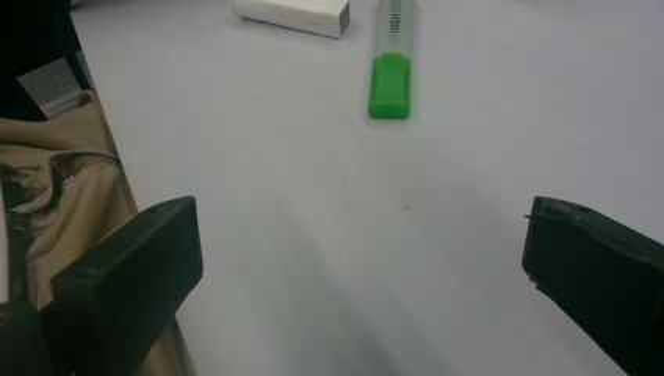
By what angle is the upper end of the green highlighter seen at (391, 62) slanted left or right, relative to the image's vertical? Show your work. Ends: upper (395, 0); lower (388, 118)
Result: Right by 4 degrees.
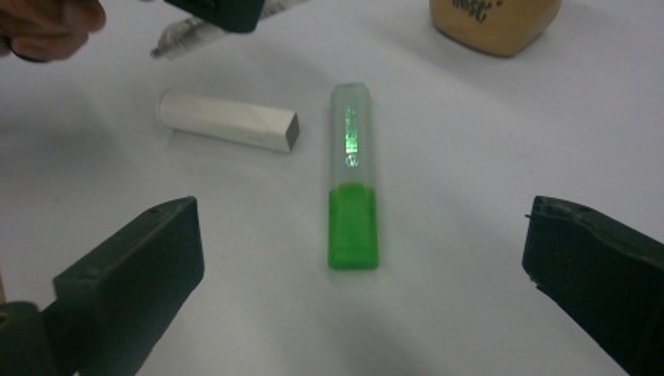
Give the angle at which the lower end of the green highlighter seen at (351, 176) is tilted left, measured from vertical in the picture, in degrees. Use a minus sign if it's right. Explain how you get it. Ends: lower (351, 268); upper (350, 83)
Result: 0
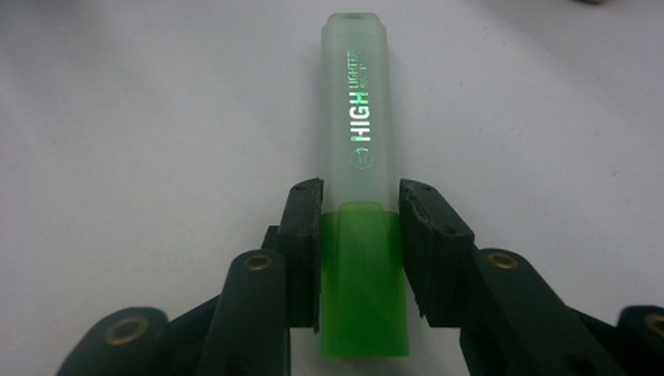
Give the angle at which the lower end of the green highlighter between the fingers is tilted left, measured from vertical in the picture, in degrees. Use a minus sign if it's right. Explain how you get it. Ends: lower (364, 356); upper (352, 13)
Result: -2
